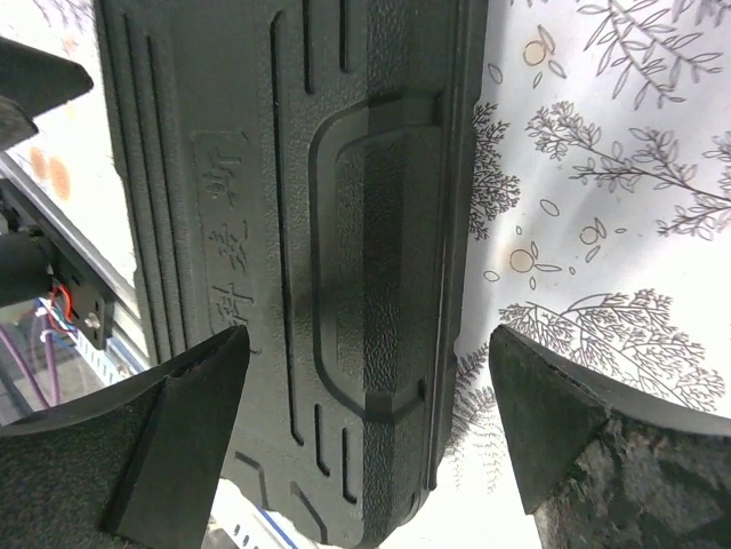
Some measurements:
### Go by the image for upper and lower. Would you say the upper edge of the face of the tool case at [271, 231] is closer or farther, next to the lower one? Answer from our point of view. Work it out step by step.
Normal (right, down, forward): x=-0.59, y=0.25, z=-0.77
Result: closer

